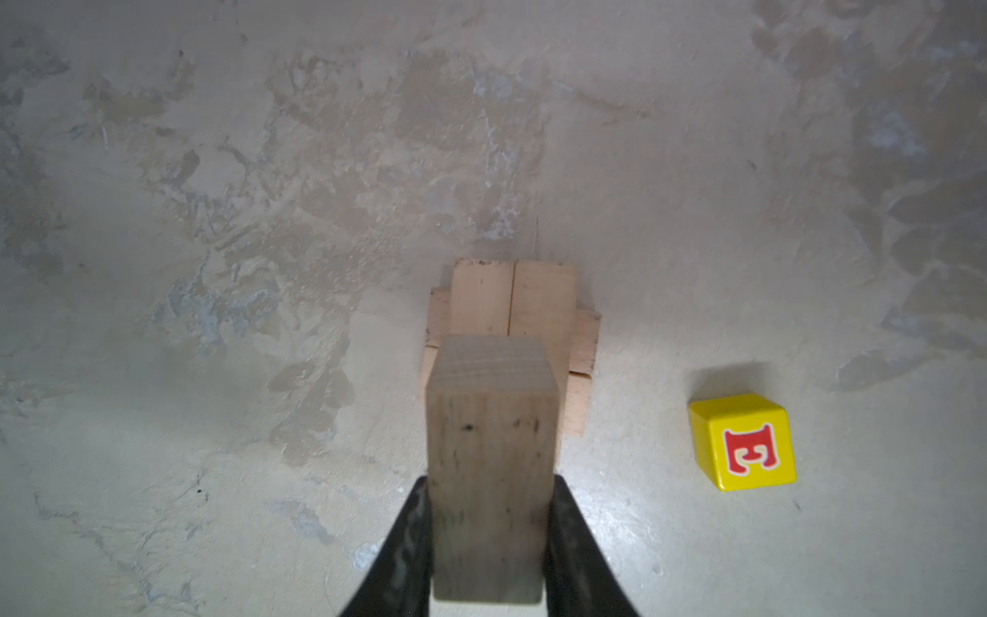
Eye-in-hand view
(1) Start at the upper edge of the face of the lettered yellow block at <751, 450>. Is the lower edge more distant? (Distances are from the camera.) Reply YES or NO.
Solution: YES
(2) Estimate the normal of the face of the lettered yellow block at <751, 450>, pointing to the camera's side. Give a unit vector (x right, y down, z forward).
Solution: [-0.13, 0.08, -0.99]
